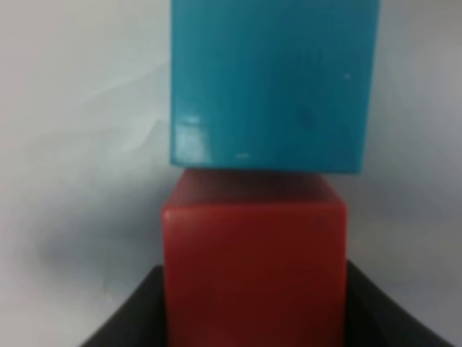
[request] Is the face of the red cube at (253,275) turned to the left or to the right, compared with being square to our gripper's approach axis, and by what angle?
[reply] To the left by 1°.
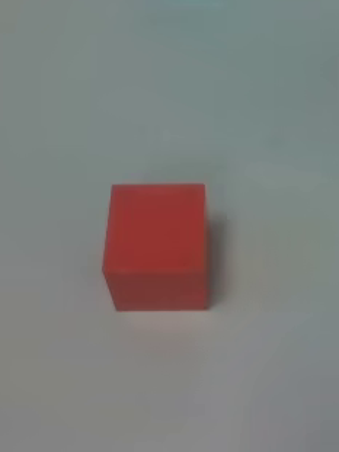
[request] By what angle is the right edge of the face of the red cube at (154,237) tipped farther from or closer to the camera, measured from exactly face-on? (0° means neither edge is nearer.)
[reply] Closer to the camera by 7°.
